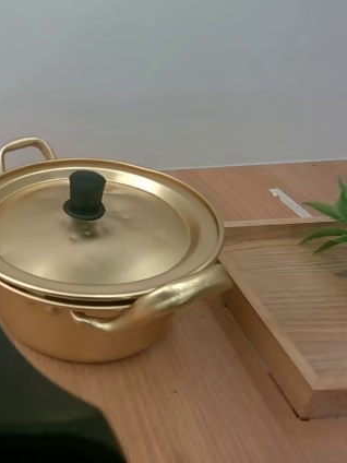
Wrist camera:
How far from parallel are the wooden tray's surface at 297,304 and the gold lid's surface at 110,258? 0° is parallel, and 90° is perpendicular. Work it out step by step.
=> Normal (right, down, forward): (0.16, -0.83, -0.54)
Other normal: (0.12, -0.84, -0.53)
Result: 3°
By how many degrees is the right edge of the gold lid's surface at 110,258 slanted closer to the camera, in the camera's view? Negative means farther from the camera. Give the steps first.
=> Normal (right, down, forward): (0.12, -0.84, -0.53)
Result: -5
